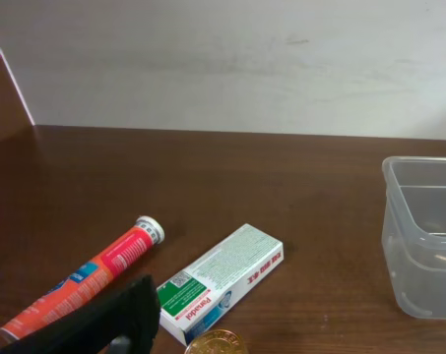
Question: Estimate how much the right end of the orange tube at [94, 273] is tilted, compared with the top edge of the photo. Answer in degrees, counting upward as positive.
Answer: 39

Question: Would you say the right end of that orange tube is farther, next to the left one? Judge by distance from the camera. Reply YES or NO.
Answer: YES

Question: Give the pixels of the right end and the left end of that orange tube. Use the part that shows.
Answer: [157, 222] and [9, 341]

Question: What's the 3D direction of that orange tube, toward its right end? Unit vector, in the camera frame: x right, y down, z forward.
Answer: (0.56, -0.49, 0.67)

